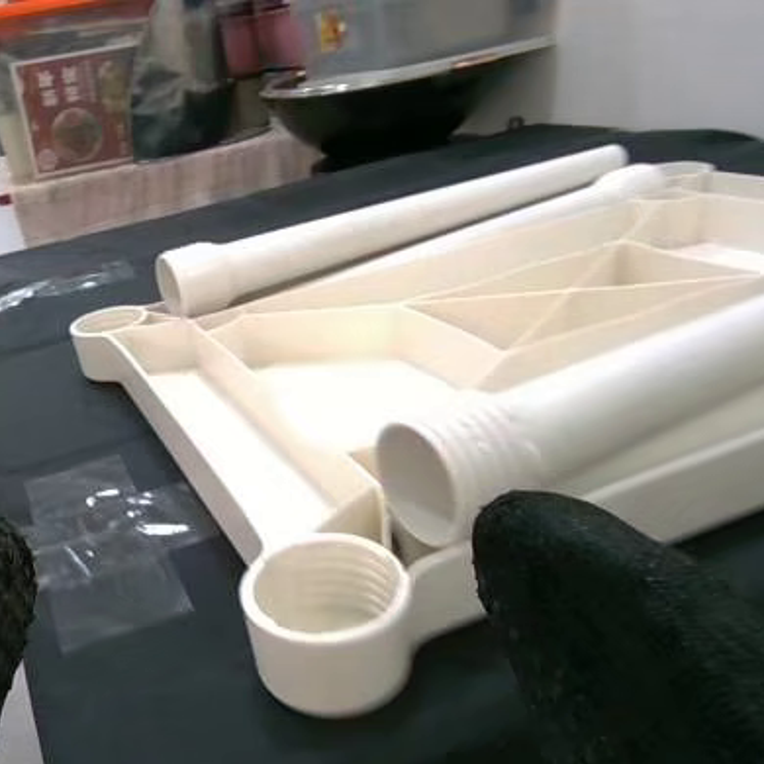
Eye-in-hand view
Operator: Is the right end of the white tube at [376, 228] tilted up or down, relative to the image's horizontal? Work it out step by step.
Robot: Ends: right [626, 156]; left [161, 291]
Result: Up
